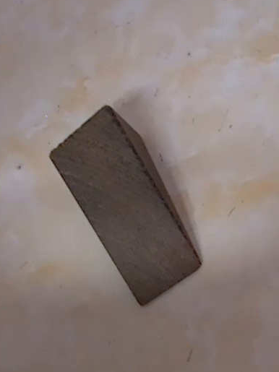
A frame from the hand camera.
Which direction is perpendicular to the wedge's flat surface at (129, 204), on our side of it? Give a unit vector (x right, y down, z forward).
[-0.28, 0.01, -0.96]

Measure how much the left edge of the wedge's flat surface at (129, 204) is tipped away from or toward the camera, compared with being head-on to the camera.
Away by 18°.

